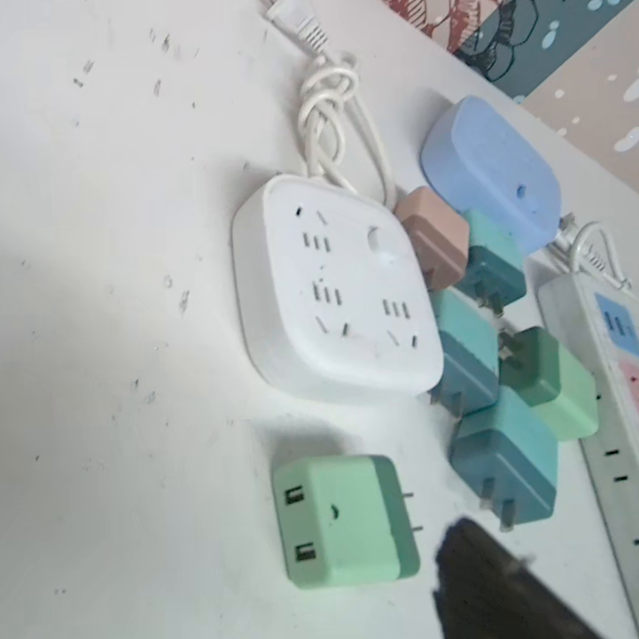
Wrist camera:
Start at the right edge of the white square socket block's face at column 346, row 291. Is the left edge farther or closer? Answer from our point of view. Closer
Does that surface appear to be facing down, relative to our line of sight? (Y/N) N
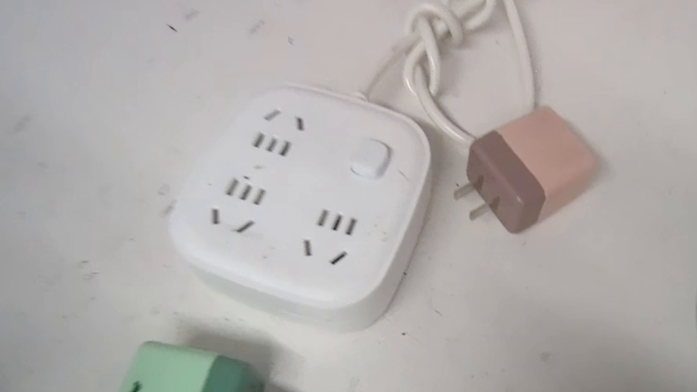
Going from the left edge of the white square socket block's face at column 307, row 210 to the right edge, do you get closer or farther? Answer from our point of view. Closer
